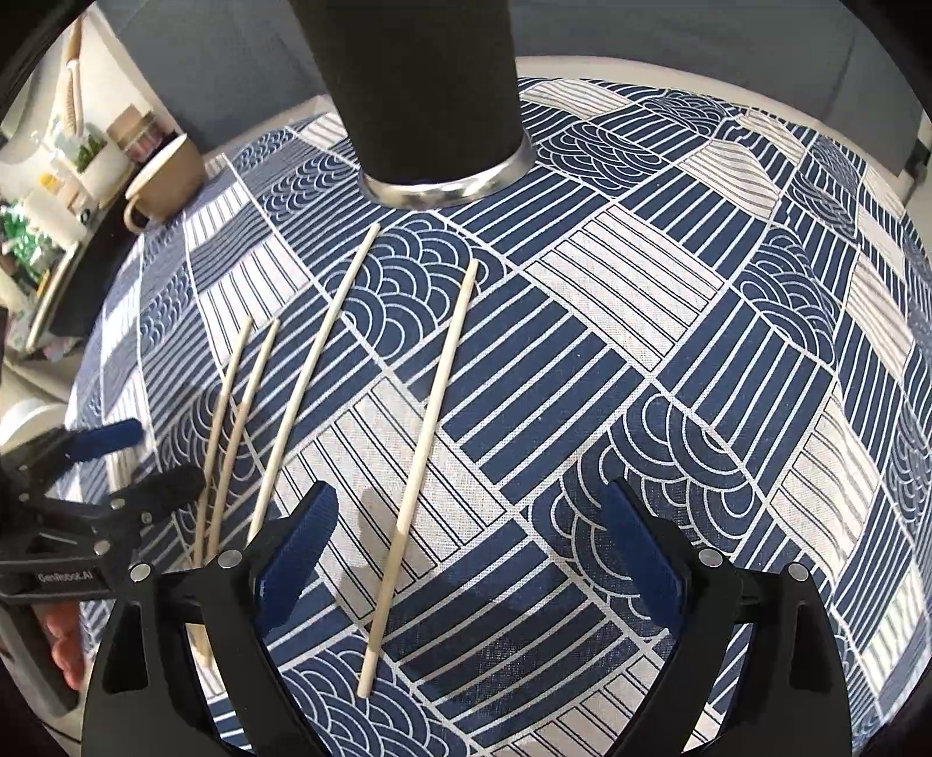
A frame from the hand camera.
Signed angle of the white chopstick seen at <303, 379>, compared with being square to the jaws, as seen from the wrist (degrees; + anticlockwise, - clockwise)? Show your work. Ends: upper <378, 223>; lower <252, 543>
Axis, lower to upper (right, down, forward): (0.26, -0.91, 0.33)
Fingers: (0.00, -0.23, 0.97)
Result: -18
